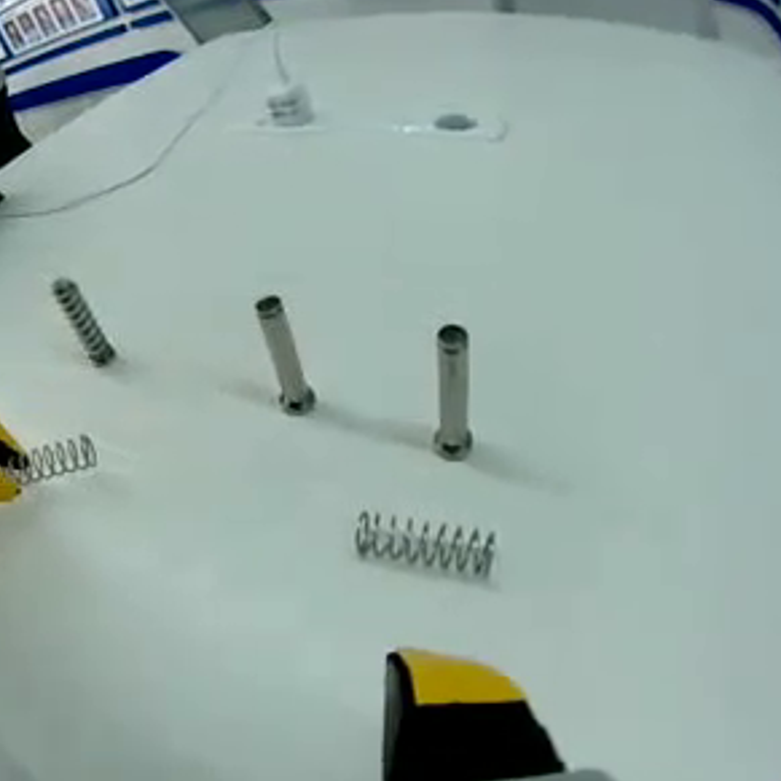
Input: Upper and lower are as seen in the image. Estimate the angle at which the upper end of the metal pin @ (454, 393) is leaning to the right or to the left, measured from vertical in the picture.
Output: 0 degrees
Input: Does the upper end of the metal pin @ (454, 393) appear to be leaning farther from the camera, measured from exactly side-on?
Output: no
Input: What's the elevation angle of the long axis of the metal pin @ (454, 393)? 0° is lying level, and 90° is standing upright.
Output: 90 degrees
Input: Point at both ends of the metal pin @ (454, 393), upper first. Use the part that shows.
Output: (452, 325) and (453, 460)
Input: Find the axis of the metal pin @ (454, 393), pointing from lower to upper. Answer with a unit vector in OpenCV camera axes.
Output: (-0.09, -0.70, -0.71)
